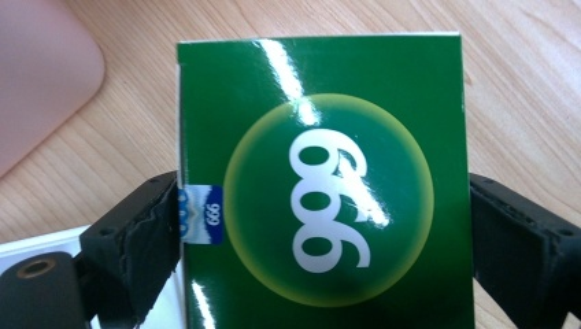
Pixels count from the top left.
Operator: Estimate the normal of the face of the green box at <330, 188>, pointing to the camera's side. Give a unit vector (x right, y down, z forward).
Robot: [-0.01, 0.00, -1.00]
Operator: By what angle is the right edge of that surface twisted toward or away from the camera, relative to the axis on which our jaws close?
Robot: toward the camera by 1 degree
